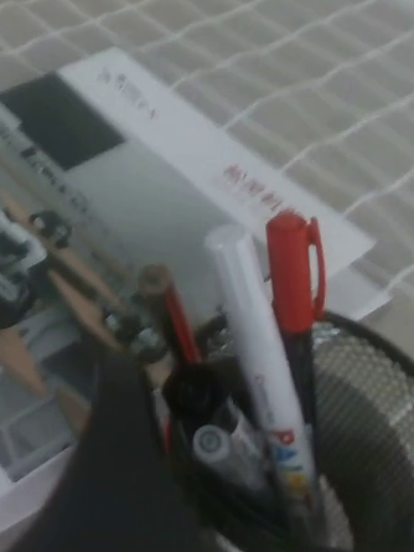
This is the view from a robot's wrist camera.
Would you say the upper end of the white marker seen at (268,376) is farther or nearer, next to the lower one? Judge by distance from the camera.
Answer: Nearer.
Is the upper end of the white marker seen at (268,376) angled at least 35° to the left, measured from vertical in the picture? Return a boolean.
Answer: False
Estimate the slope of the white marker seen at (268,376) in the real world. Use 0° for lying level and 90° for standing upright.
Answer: 45°.
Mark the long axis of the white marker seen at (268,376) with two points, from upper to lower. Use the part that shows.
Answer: (226,225) and (315,543)
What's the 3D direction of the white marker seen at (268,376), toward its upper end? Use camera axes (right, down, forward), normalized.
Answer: (-0.25, -0.95, -0.20)
